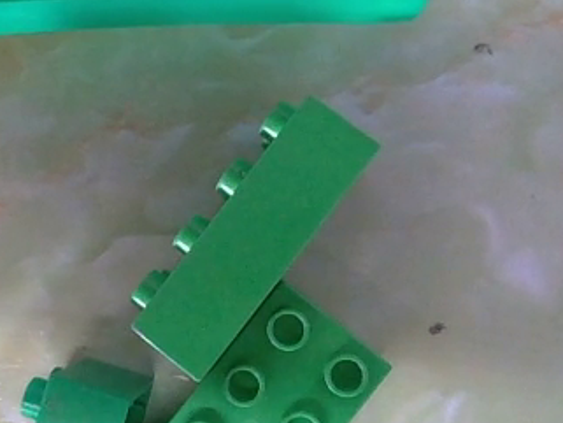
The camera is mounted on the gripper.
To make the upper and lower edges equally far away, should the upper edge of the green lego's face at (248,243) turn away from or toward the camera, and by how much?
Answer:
Turn it 1° toward the camera
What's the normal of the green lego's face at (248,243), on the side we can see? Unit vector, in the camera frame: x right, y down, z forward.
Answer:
x=0.02, y=-0.07, z=-1.00
